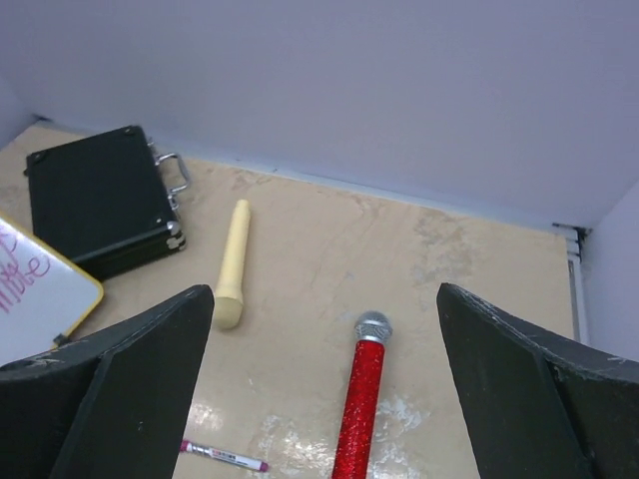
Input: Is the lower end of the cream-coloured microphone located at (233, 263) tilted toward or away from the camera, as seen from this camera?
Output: toward
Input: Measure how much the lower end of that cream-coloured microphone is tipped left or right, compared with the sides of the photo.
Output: left by 9 deg
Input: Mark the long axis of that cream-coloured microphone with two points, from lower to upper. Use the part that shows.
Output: (223, 329) and (243, 199)
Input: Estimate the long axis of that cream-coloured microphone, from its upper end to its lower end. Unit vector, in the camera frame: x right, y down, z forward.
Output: (0.02, 0.74, -0.67)
